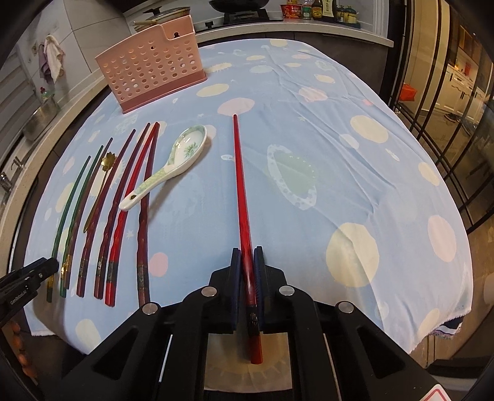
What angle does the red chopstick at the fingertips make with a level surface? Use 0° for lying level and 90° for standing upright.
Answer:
3 degrees
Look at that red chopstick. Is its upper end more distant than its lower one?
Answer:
Yep
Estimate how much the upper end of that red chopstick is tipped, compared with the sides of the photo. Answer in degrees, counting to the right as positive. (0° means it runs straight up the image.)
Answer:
-5
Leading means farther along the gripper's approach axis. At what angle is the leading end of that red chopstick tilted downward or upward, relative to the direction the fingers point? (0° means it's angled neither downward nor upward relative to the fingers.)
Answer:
Upward by 42 degrees
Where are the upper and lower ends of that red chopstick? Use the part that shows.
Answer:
(235,114) and (256,364)
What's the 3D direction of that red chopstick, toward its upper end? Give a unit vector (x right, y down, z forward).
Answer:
x=-0.08, y=-0.81, z=0.58
